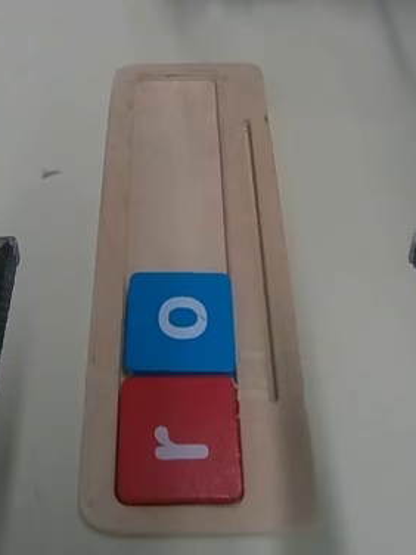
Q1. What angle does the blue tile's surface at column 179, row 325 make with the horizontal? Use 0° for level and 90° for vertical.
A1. 1 degree

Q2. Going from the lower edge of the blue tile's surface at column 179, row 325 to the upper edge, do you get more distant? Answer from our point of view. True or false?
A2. true

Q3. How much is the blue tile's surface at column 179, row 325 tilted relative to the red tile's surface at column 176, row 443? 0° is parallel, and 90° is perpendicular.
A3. 1 degree

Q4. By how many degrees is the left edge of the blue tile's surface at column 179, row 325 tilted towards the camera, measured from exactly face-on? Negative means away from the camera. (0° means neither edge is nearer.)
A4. 1

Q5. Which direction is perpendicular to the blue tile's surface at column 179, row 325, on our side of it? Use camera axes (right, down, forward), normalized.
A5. [0.06, -0.46, -0.89]

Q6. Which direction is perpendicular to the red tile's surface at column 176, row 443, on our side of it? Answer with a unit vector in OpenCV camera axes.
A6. [0.05, -0.45, -0.89]

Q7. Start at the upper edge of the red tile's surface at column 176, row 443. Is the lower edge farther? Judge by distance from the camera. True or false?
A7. false

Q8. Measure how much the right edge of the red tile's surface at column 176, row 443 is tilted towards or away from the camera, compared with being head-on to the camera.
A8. 0 degrees

